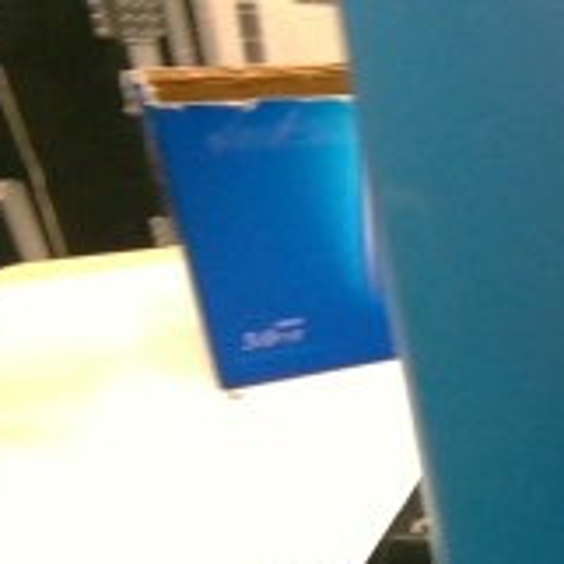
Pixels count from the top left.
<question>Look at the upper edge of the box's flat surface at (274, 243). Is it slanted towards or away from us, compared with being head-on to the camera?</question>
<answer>Towards</answer>
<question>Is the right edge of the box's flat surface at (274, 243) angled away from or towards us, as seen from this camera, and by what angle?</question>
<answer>Away by 8 degrees</answer>
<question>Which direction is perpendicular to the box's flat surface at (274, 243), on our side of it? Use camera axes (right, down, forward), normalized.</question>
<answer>(0.14, 0.36, -0.92)</answer>
